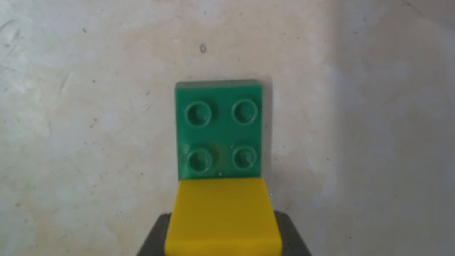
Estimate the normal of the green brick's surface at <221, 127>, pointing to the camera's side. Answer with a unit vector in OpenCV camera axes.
(0.07, 0.34, -0.94)
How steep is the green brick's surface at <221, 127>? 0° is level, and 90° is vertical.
5°.
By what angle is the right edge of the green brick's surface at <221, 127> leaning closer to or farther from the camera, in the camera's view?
Farther by 3°.
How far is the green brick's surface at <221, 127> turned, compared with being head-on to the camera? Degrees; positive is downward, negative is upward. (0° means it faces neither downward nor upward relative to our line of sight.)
20
